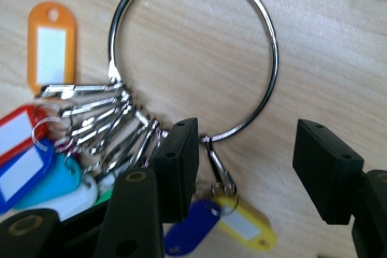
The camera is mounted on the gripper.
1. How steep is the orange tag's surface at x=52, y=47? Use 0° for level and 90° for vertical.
2 degrees
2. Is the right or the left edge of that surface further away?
left
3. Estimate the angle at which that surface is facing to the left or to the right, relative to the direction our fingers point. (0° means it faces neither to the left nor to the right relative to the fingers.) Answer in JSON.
{"direction": "right", "degrees": 2}
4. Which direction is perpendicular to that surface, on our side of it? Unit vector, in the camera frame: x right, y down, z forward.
x=-0.11, y=0.15, z=-0.98
